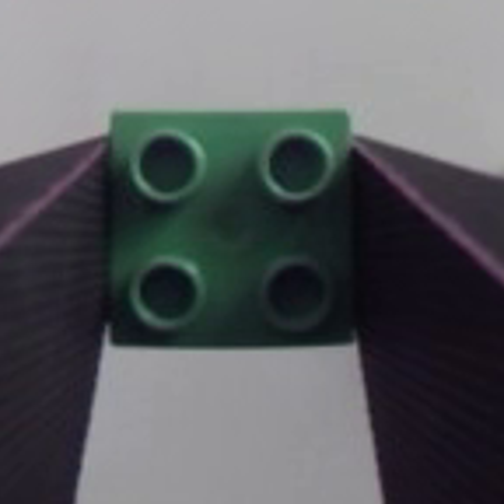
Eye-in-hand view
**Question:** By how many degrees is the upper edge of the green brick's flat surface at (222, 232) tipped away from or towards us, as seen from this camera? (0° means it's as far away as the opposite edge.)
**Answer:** 7 deg towards

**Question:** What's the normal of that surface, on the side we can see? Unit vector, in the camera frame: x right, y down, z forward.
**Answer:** (0.01, 0.15, -0.99)

